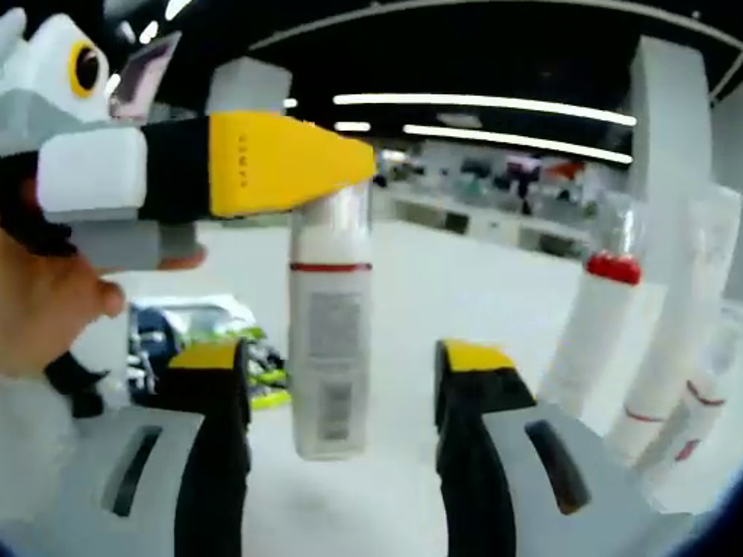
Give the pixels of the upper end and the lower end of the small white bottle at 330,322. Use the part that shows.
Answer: 333,181 and 329,460
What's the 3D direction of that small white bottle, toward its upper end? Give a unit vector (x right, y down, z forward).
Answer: (0.03, -0.98, -0.20)
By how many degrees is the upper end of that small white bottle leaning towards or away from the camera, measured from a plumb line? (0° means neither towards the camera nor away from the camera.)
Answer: away by 8°
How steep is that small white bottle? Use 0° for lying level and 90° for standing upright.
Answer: 79°
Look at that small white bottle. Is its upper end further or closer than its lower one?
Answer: closer
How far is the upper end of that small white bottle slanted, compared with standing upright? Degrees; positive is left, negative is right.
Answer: 7
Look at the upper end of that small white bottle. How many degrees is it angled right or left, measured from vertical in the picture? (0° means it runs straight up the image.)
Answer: right by 1°
